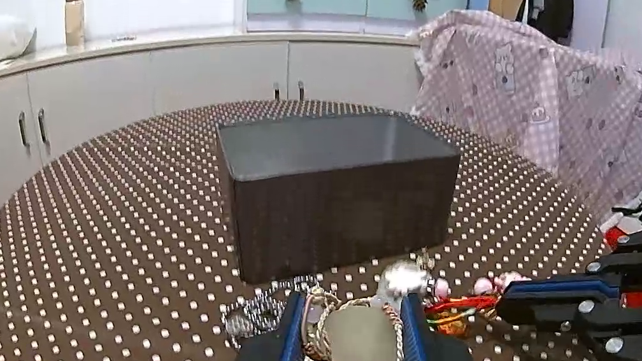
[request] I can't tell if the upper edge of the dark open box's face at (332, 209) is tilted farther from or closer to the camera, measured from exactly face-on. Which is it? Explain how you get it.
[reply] Normal (right, down, forward): (0.34, 0.41, -0.84)
Result: closer
